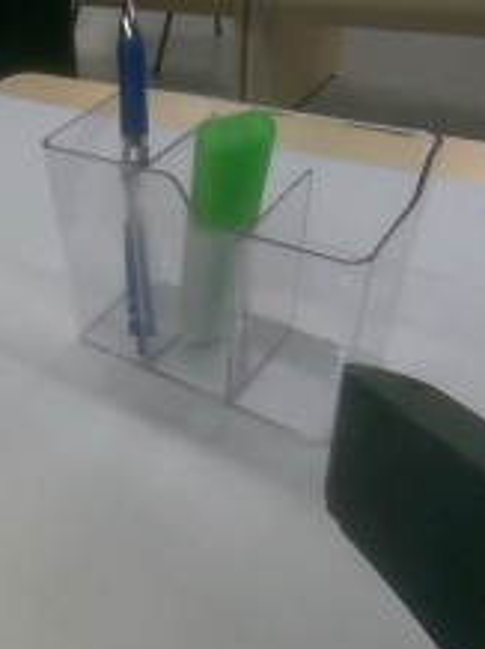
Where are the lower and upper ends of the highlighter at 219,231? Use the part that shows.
195,344 and 244,109
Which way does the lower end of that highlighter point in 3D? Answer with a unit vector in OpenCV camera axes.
(-0.19, 0.73, 0.65)
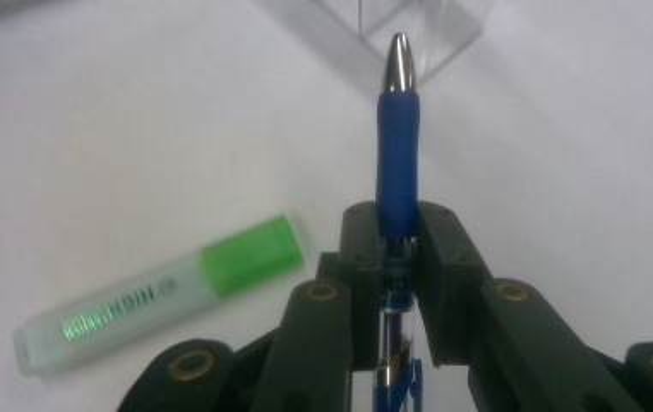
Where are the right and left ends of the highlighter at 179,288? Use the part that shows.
295,236 and 16,360
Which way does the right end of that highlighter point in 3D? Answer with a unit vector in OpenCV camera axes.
(0.91, -0.40, 0.05)
